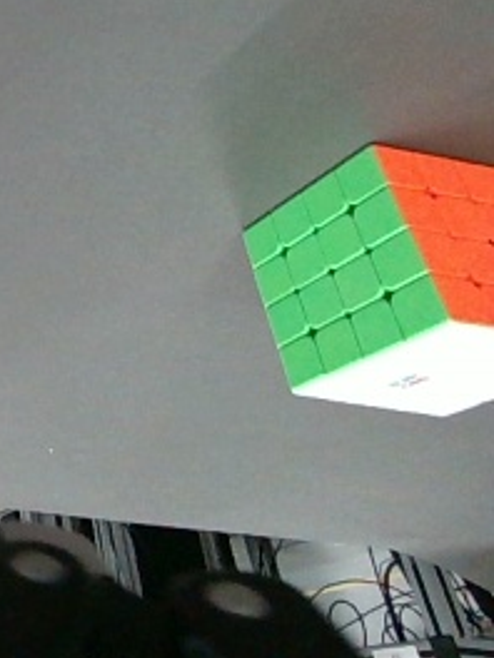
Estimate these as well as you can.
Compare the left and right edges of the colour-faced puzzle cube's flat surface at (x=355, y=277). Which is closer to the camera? The right edge.
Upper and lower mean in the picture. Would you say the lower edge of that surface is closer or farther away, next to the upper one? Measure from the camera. Closer.
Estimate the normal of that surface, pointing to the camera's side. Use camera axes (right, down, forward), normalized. (-0.75, -0.09, -0.66)
